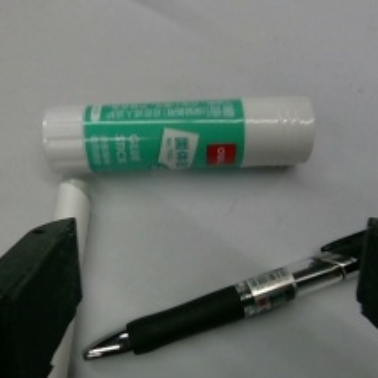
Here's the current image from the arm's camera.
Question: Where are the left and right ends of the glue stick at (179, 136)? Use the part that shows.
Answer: (44, 142) and (313, 132)

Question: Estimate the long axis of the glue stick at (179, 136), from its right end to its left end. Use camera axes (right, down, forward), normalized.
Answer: x=-1.00, y=0.04, z=-0.04

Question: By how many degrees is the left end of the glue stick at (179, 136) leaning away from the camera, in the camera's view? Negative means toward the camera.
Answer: -1

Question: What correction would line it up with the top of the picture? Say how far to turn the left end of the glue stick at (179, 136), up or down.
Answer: turn it 2° up

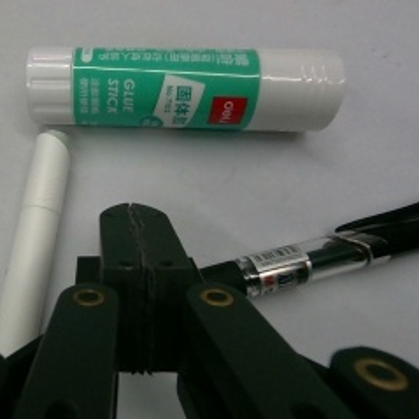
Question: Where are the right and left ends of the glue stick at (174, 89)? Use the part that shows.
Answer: (342, 94) and (27, 86)

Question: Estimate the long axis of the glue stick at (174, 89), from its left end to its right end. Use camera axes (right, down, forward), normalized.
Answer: x=0.97, y=0.04, z=0.23

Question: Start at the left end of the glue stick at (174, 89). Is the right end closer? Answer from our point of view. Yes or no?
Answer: no

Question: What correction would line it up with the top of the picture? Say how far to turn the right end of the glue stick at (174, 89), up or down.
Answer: turn it 2° up

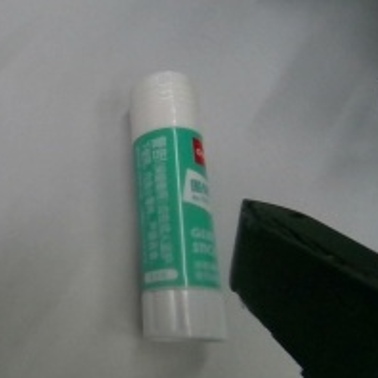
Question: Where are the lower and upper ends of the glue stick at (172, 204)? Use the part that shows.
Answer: (188, 341) and (156, 72)

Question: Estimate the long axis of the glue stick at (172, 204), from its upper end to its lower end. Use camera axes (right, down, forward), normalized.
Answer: x=0.12, y=0.92, z=-0.36

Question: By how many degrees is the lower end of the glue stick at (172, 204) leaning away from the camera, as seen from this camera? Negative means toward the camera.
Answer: -21

